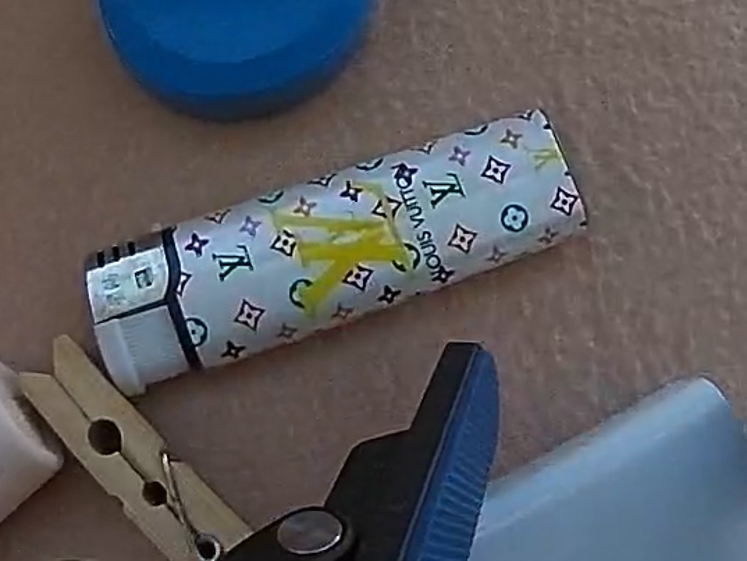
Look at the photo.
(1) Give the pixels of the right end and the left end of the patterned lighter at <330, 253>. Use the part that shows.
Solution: <571, 164> and <92, 340>
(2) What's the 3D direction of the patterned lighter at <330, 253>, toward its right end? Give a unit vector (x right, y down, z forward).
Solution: (0.93, -0.35, 0.07)
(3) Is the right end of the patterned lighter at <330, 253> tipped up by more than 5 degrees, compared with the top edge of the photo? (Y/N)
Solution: Y
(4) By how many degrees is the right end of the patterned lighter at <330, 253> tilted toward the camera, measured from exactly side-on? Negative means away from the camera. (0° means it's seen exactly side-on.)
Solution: -2
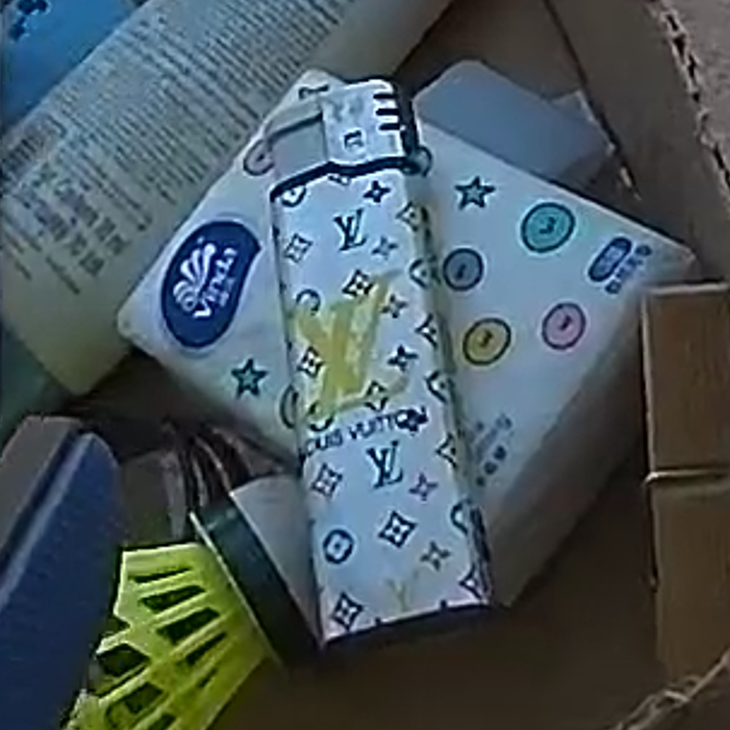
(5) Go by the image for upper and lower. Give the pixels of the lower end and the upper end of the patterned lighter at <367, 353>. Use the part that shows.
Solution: <416, 630> and <322, 75>
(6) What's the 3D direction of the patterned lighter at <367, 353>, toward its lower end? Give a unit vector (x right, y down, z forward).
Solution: (0.14, 0.88, -0.46)
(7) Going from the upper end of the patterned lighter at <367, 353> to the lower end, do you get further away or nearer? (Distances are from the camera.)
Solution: Nearer
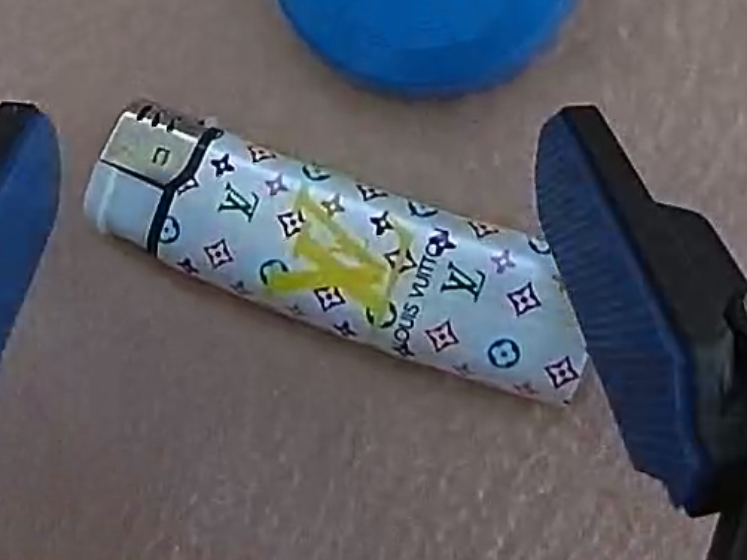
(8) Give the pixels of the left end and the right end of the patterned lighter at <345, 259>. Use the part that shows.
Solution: <102, 151> and <594, 350>
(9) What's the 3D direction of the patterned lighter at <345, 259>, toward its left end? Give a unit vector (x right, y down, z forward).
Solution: (-0.91, -0.38, 0.15)
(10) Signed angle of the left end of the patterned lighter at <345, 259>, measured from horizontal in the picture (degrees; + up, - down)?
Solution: 22
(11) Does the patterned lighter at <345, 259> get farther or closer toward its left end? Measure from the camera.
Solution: Farther
